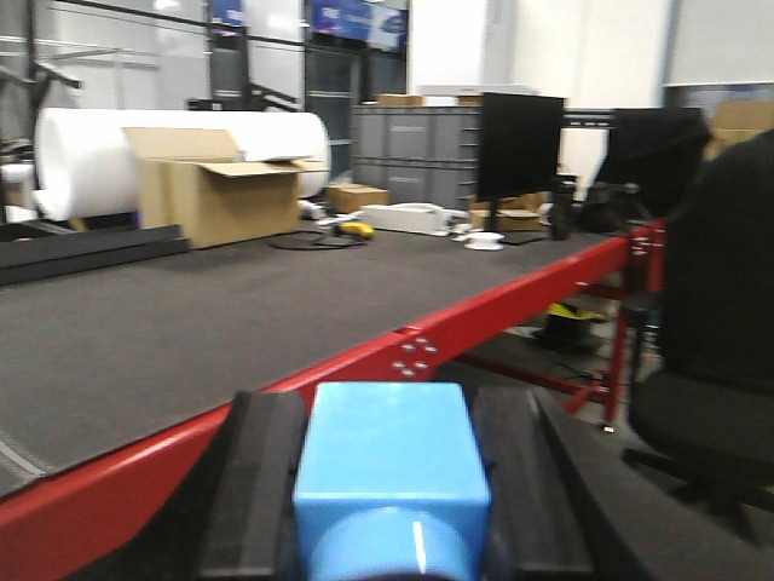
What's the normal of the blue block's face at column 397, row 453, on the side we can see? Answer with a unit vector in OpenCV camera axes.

x=0.07, y=-0.94, z=-0.35

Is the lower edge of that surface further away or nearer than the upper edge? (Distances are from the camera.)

nearer

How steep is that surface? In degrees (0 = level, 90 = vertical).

5 degrees

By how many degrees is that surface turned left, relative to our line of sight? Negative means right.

-7

